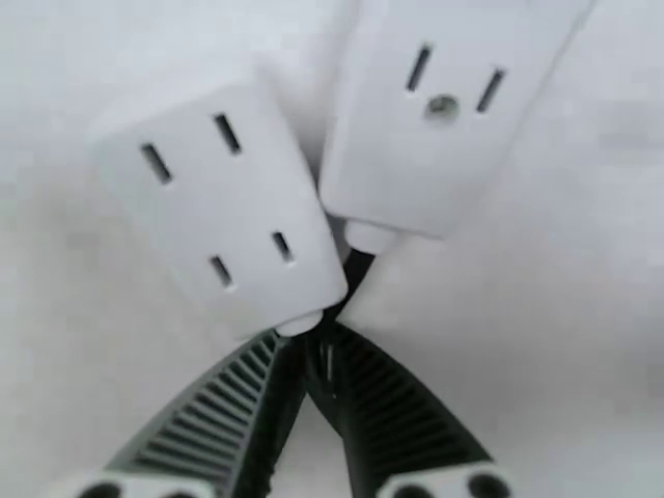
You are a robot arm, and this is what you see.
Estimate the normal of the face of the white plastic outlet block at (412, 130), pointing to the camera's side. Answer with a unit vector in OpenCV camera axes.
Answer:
[-0.01, 0.58, -0.82]
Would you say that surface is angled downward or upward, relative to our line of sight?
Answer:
Down
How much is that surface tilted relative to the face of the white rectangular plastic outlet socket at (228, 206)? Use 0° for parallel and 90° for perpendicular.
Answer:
11 deg
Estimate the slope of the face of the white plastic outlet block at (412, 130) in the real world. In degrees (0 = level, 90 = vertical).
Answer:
11 deg
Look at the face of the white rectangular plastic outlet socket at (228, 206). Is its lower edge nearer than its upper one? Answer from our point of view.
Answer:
No
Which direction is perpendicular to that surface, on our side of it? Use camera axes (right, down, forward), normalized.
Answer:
[0.19, 0.57, -0.80]
